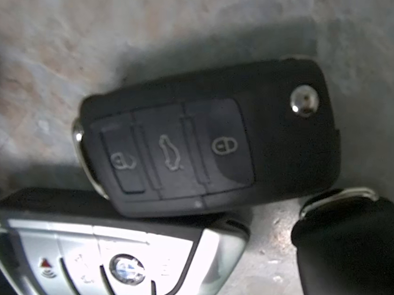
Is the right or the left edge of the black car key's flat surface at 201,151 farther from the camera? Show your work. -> Normal (right, down, forward): (-0.40, 0.23, -0.89)
Result: Left
